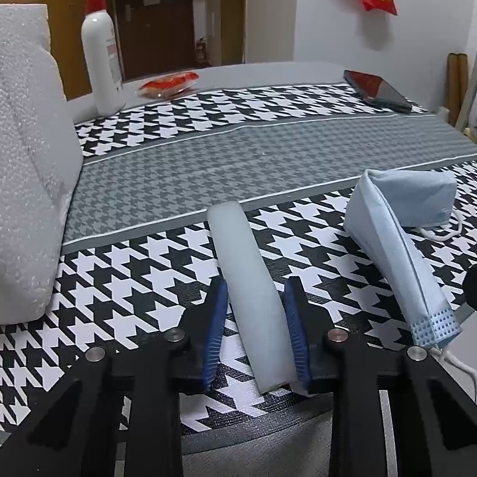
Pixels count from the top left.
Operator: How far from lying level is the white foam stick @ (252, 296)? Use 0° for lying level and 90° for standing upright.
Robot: 1°
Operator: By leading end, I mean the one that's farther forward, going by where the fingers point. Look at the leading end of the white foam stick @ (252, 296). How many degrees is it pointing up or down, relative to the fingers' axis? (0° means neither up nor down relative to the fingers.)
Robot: 31° up
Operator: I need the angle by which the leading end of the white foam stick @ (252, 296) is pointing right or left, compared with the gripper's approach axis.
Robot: 18° left
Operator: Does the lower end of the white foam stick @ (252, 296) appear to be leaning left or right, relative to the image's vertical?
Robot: right
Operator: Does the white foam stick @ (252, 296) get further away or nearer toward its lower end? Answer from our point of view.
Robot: nearer
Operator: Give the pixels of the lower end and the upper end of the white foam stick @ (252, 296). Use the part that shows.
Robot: (281, 387) and (224, 202)
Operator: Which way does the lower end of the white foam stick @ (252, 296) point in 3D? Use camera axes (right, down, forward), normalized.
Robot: (0.23, 0.75, -0.62)
